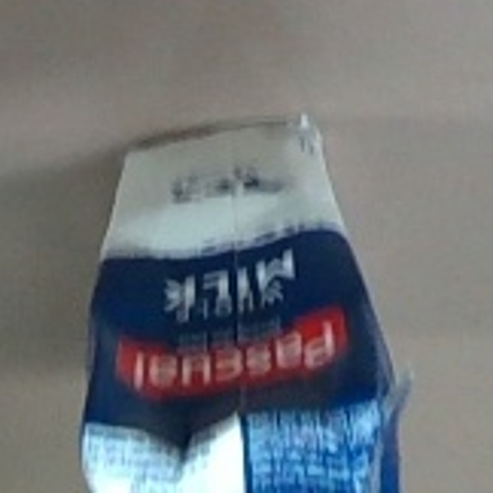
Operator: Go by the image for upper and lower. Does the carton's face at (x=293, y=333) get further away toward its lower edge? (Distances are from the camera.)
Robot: Nope.
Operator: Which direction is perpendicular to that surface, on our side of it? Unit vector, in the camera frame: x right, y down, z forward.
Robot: (-0.13, -0.90, -0.42)
